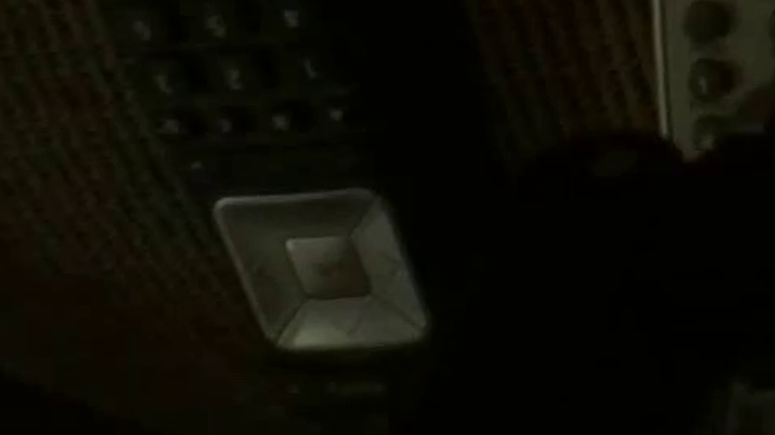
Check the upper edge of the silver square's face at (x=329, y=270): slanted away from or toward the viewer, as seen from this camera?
Toward the viewer.
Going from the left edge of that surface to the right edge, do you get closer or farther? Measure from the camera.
Closer.
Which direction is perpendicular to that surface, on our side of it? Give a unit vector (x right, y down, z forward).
(-0.45, 0.59, -0.68)
